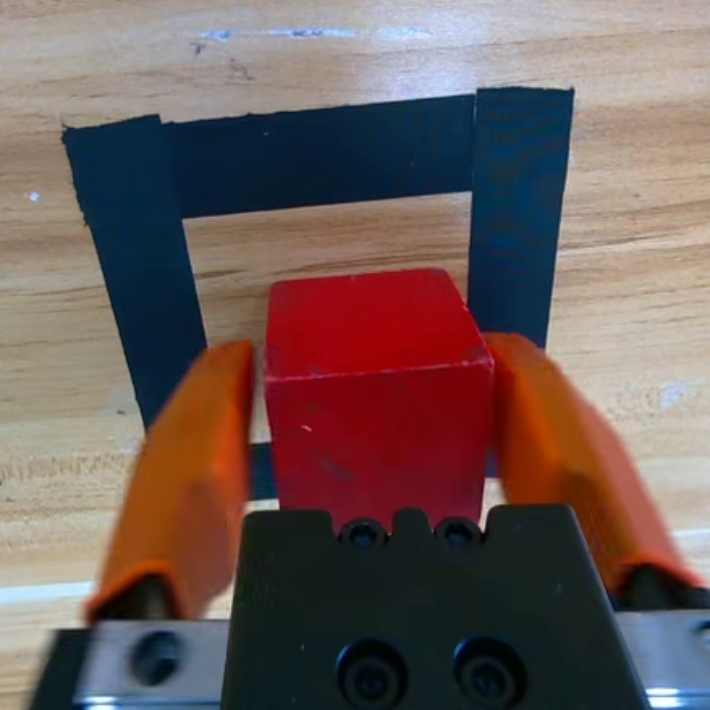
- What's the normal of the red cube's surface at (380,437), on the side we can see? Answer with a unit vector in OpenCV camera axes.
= [0.12, 0.52, -0.84]
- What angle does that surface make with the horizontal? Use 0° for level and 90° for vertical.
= 3°
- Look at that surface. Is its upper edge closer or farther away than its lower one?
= Closer
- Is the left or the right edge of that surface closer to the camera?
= The left edge
